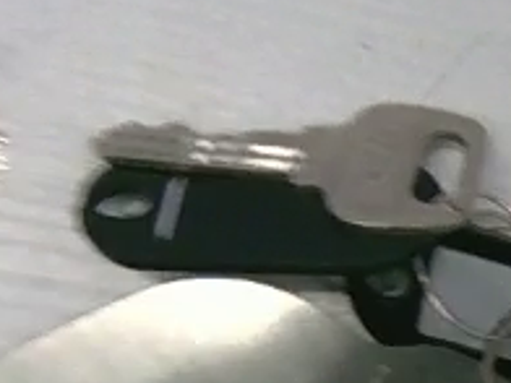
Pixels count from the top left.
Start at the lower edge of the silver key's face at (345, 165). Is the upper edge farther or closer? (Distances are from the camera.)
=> Farther
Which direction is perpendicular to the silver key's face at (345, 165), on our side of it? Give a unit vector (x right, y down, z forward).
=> [-0.12, -0.18, -0.98]
